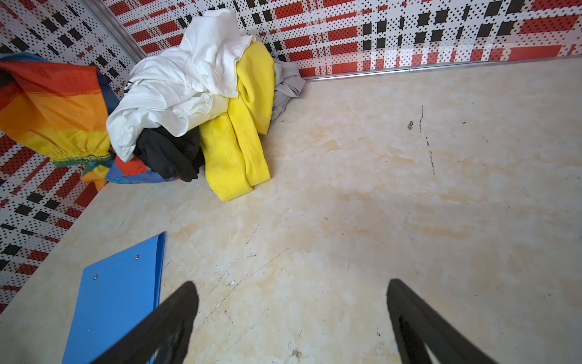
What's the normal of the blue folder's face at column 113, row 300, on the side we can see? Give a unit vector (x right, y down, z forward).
(-0.29, -0.52, -0.80)
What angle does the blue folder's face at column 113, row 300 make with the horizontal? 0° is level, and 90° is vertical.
1 degree
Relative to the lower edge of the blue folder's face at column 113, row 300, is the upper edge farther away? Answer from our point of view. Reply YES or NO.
YES
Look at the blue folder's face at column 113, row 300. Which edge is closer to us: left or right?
the right edge
